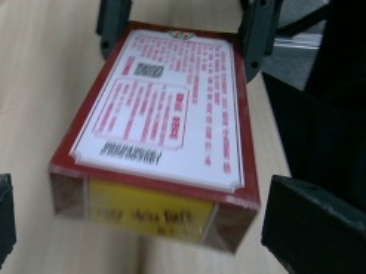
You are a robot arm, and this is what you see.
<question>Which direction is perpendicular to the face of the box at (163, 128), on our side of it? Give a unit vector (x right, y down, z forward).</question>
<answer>(0.17, -0.75, -0.64)</answer>
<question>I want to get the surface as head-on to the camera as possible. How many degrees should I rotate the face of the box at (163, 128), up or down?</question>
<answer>turn it down by 50°</answer>
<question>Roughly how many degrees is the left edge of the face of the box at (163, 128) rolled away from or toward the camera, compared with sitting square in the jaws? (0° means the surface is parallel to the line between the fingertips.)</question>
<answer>toward by 1°</answer>
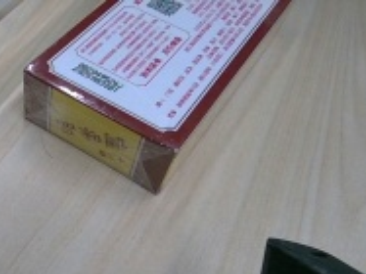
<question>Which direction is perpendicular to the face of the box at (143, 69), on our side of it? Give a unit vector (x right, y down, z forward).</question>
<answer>(0.29, -0.64, -0.71)</answer>
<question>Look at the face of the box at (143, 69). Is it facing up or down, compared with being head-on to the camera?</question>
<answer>up</answer>
